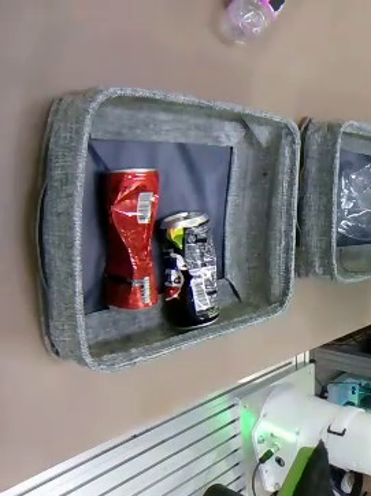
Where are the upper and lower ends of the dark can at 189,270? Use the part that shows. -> 187,212 and 193,328
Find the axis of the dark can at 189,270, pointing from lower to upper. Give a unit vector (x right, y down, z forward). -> [-0.05, -0.98, -0.20]
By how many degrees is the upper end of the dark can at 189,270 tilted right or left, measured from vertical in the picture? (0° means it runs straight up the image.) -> left by 3°
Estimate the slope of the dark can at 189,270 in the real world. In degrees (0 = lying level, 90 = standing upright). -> 1°
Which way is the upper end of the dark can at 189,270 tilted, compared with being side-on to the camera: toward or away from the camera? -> toward
